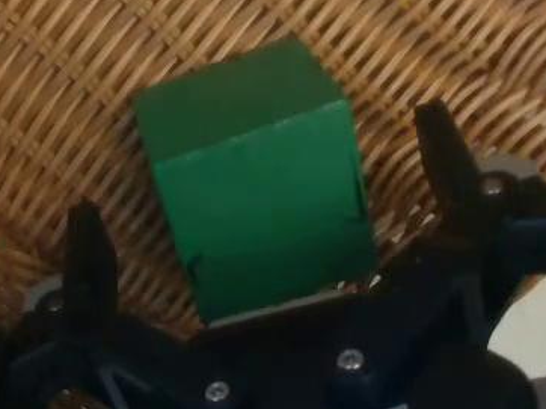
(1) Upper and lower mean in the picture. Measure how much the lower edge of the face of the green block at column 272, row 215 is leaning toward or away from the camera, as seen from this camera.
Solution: 27° away
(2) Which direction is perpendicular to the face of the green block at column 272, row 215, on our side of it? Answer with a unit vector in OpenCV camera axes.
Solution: (0.19, 0.44, -0.88)
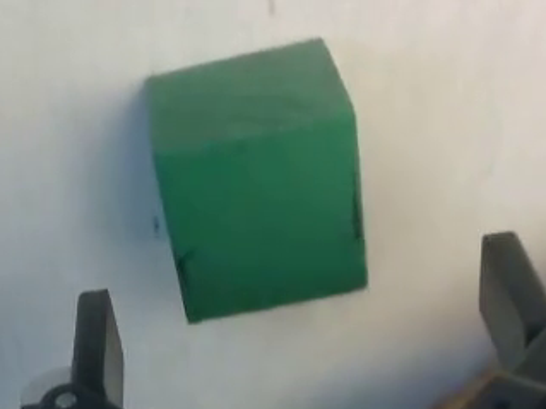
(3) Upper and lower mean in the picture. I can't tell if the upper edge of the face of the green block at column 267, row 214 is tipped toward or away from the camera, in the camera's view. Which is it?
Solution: toward
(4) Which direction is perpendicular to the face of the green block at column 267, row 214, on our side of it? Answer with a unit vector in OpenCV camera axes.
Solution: (0.11, 0.44, -0.89)
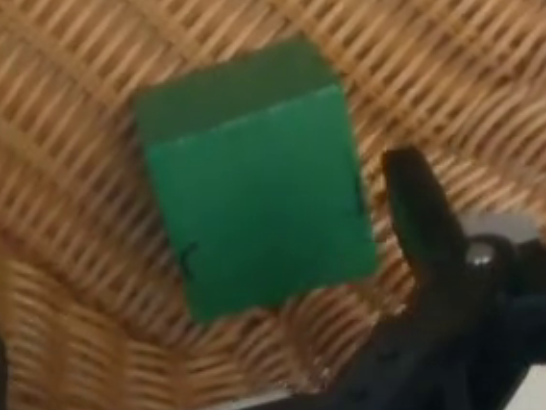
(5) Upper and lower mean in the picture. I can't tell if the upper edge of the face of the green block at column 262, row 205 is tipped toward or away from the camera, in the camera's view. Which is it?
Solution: toward
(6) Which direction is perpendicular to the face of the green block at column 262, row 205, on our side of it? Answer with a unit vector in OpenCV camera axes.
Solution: (0.14, 0.38, -0.92)
